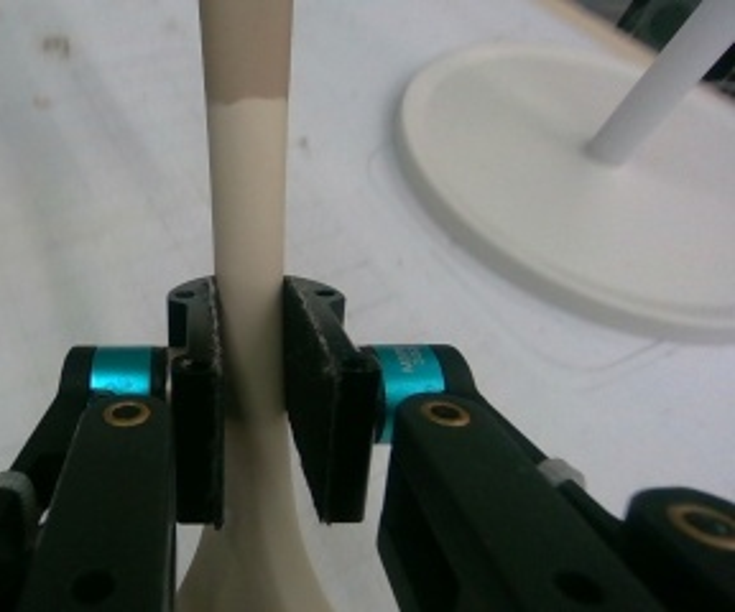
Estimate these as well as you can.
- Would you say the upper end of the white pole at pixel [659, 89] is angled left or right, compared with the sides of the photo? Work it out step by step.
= Ends: upper [732, 0]; lower [601, 162]
Result: Right.
